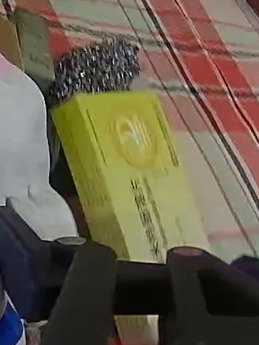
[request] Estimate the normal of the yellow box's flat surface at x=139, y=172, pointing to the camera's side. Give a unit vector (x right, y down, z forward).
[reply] x=0.71, y=-0.32, z=-0.62
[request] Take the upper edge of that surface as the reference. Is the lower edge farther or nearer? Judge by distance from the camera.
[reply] Nearer
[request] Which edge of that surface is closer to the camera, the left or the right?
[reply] The left edge
